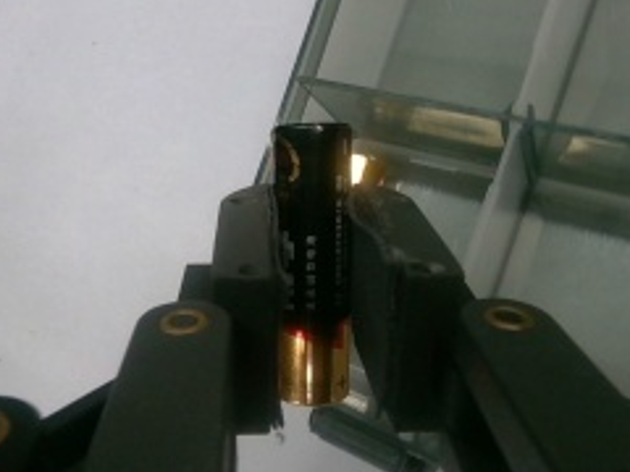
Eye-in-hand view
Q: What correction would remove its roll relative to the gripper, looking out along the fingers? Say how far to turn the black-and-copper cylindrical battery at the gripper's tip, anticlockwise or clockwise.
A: Turn it 3 degrees clockwise.
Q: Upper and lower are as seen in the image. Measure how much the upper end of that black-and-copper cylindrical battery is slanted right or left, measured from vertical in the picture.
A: 2 degrees left.
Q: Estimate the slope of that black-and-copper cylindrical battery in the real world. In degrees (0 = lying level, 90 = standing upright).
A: 20 degrees.
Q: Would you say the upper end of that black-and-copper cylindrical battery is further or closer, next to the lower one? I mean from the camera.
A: Closer.
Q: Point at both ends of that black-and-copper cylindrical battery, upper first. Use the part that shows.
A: (312, 123) and (321, 405)
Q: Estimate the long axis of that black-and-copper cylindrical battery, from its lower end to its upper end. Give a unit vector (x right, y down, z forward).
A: x=-0.03, y=-0.99, z=-0.17
